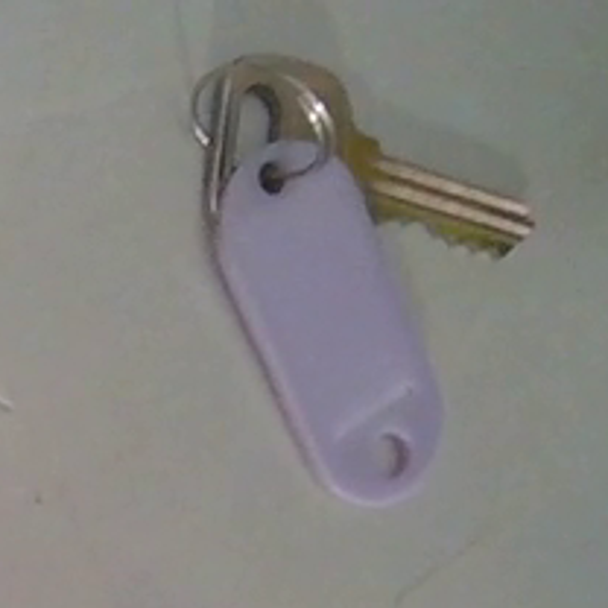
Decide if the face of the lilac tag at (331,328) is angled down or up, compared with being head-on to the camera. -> Up.
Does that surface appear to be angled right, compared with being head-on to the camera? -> Yes.
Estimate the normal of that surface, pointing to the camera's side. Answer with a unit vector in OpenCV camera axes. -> (0.64, -0.23, -0.74)
